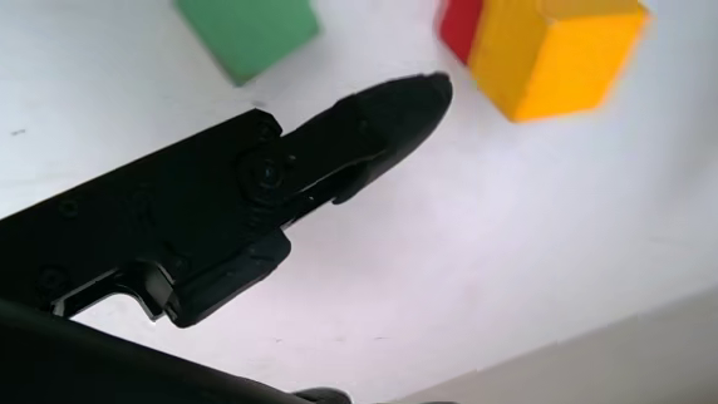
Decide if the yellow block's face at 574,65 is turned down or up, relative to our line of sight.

down

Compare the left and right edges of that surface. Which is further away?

right

